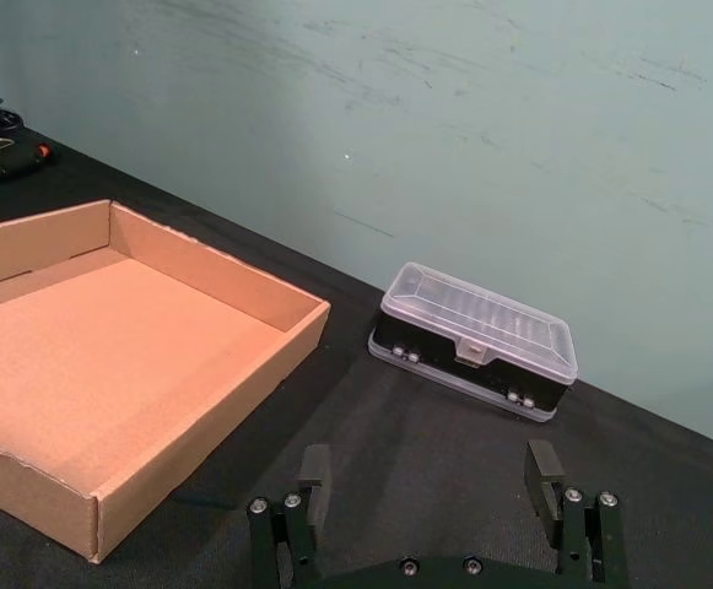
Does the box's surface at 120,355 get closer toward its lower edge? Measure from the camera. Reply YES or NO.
YES
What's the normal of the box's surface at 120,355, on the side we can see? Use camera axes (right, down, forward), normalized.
[0.28, -0.83, -0.48]
